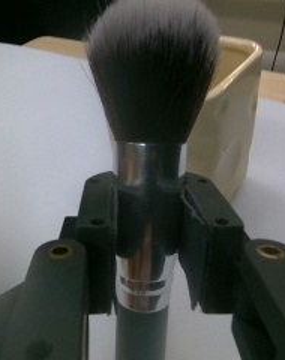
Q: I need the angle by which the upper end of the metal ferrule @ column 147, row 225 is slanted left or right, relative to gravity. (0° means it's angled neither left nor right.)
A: 10 degrees right
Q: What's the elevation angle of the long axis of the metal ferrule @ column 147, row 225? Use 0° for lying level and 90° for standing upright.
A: 63 degrees
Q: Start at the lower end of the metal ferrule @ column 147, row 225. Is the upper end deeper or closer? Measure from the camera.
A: closer
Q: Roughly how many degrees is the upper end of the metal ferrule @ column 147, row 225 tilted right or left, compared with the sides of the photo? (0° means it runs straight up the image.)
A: 1 degree right
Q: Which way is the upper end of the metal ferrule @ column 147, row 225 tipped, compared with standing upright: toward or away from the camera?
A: away
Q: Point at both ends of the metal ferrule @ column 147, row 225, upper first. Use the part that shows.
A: column 149, row 143 and column 145, row 311
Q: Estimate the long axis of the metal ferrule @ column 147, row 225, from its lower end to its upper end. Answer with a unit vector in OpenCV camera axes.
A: (0.02, -0.96, -0.29)
